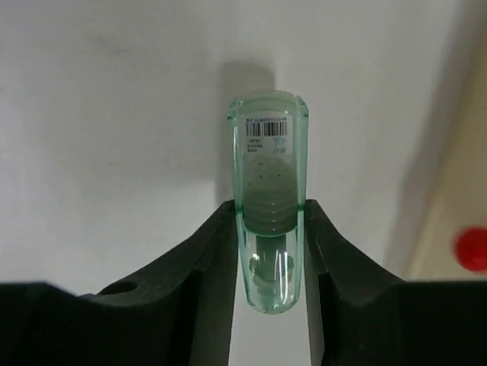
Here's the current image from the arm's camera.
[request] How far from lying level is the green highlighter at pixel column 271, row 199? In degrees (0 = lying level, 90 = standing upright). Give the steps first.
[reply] Ends: upper column 270, row 91; lower column 272, row 313
Axis, lower to upper (right, down, forward): (-0.02, -0.97, -0.26)
Up: (0.21, 0.43, -0.88)
Result: 11 degrees
